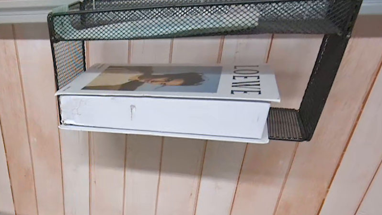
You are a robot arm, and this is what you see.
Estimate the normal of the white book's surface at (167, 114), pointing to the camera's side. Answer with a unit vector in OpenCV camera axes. x=-0.09, y=0.24, z=-0.97
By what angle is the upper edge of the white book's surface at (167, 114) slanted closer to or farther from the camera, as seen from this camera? 15° closer
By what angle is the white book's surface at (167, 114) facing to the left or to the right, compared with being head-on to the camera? 8° left
